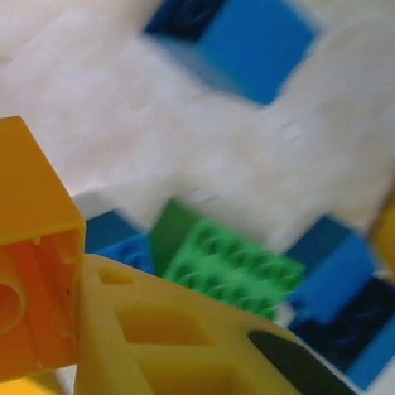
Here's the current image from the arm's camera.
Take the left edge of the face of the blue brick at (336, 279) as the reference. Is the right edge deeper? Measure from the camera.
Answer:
yes
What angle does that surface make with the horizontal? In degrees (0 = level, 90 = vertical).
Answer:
2 degrees
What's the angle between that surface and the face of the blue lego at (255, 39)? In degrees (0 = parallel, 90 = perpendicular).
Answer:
1 degree
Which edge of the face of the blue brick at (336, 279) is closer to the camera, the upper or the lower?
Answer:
the upper edge
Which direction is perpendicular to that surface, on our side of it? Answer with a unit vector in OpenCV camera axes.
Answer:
(0.58, 0.42, -0.70)
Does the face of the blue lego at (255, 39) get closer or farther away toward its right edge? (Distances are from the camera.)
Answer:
farther away
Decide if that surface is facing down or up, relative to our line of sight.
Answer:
down
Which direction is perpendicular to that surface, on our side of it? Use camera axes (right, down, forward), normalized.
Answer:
(0.60, 0.40, -0.70)
